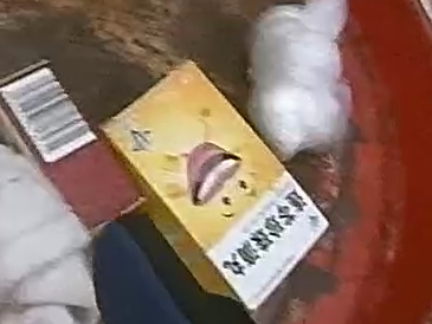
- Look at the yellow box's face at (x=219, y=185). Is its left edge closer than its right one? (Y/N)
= Y
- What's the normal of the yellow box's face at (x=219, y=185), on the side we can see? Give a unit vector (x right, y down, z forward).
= x=0.44, y=-0.39, z=-0.81
